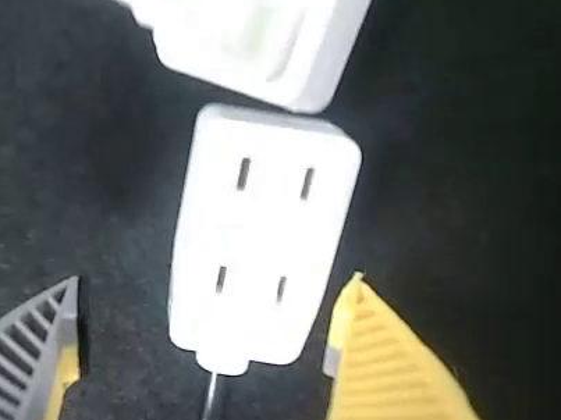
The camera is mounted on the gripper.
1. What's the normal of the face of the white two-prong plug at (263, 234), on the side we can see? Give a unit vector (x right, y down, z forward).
(0.14, 0.29, -0.95)
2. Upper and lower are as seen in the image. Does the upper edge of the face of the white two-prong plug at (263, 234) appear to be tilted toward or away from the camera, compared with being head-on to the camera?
Toward the camera
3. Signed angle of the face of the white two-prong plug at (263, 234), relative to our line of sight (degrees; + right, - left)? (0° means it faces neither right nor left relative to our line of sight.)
7
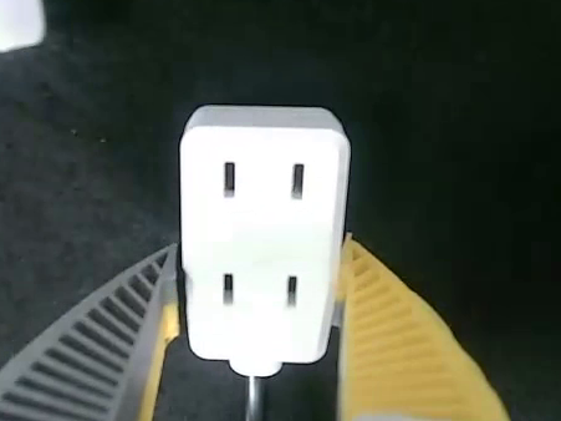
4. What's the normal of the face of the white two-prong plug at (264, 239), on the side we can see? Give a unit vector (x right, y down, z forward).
(0.02, 0.43, -0.90)
